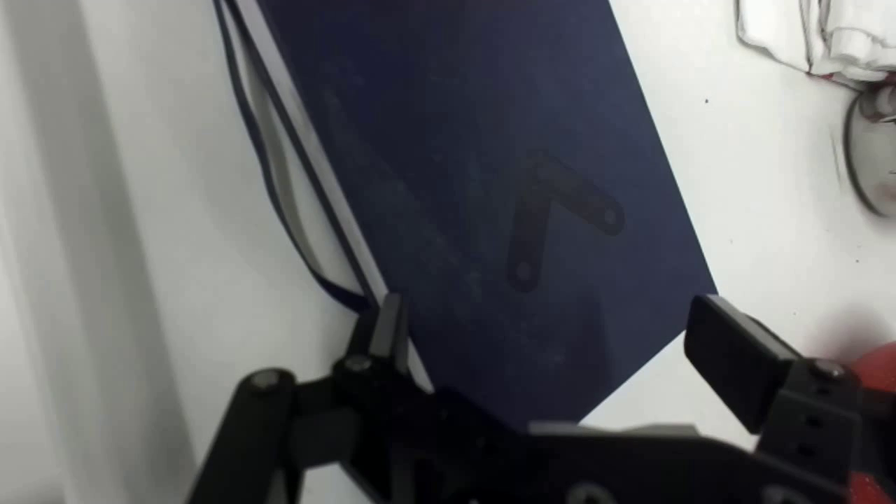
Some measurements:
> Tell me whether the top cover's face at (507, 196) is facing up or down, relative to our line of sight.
up
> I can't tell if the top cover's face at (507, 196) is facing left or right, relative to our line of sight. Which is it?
right
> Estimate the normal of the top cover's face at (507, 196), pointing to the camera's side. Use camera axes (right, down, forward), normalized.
x=0.47, y=-0.08, z=-0.88
